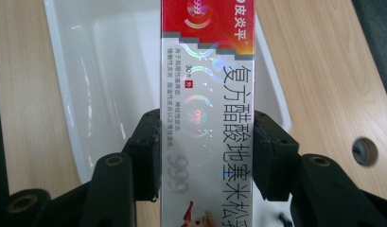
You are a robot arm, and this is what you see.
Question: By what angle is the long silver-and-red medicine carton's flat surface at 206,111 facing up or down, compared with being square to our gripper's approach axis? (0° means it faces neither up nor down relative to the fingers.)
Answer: 17 degrees up

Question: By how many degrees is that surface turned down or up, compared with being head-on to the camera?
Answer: 1 degree up

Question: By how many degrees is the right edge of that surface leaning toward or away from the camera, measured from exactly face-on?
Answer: 6 degrees away

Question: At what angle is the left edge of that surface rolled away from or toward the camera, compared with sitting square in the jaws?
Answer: 1 degree away

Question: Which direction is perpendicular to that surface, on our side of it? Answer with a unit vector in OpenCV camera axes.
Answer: x=0.03, y=0.00, z=-1.00

